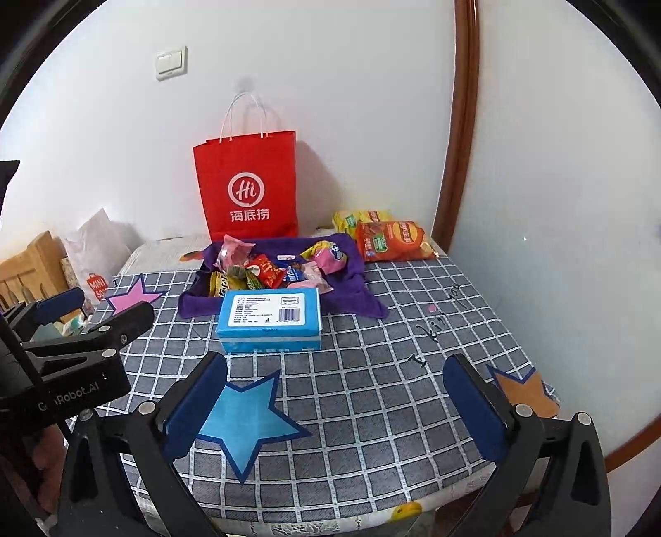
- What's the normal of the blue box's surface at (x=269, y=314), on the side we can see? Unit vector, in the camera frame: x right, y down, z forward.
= (0.03, -0.77, -0.64)
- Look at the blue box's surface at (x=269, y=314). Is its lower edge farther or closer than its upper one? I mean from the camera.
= closer
